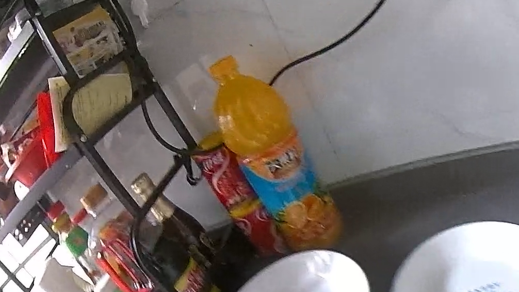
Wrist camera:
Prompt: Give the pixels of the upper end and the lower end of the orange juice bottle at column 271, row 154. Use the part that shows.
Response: column 223, row 57 and column 322, row 251

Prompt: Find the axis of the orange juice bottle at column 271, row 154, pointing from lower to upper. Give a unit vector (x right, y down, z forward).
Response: (-0.46, -0.86, -0.20)

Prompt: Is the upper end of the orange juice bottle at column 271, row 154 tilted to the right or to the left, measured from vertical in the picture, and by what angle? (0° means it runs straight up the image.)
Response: left by 27°

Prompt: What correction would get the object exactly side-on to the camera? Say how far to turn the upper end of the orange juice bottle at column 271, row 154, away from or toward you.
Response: turn it away from me by 15°

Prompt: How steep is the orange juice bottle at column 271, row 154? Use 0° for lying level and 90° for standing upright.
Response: 84°

